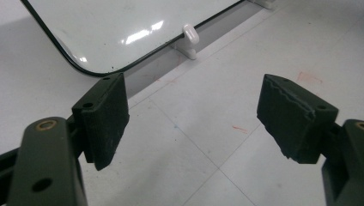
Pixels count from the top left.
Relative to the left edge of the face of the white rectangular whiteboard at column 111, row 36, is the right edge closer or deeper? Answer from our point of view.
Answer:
Deeper.
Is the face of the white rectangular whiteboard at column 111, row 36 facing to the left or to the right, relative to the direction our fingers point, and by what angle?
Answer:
To the right by 30°.
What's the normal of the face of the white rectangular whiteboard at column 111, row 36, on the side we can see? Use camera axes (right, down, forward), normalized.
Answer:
x=0.48, y=-0.02, z=-0.88
